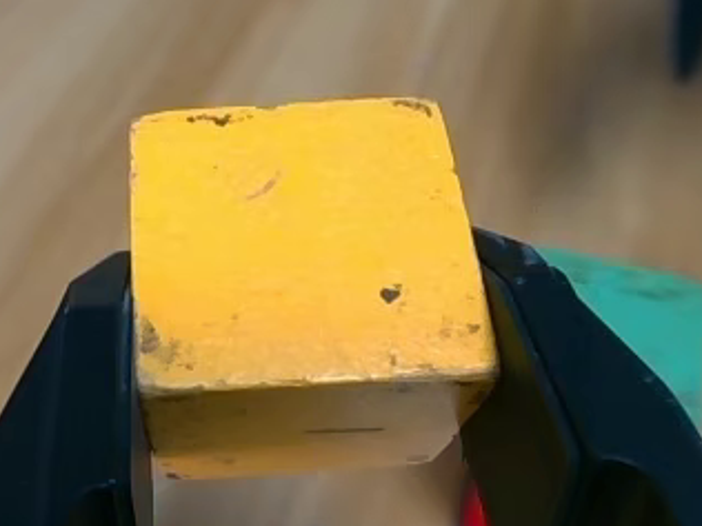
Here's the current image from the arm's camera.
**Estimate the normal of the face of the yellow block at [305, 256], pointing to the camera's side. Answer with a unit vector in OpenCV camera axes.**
x=0.08, y=-0.45, z=-0.89

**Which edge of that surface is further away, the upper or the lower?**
upper

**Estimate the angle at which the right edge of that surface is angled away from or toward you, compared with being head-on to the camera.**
2 degrees away

